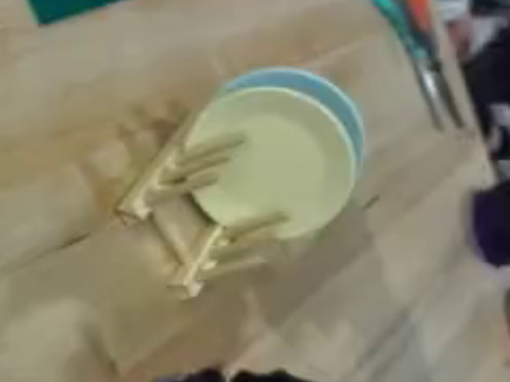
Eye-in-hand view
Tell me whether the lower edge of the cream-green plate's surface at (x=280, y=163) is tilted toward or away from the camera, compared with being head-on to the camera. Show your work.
Normal (right, down, forward): [-0.24, 0.47, -0.85]
Result: away from the camera
